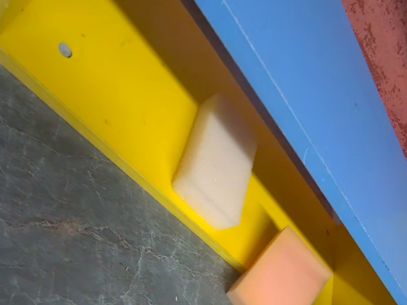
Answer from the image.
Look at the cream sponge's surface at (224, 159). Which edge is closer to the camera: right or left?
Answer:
left
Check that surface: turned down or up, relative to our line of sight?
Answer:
up
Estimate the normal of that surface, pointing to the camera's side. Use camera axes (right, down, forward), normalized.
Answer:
(0.70, -0.34, -0.62)
